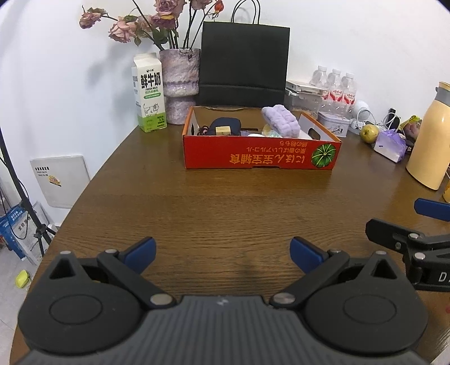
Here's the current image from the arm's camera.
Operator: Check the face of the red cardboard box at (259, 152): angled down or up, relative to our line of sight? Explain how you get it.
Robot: Normal (right, down, forward): x=0.07, y=0.60, z=-0.80
Result: down
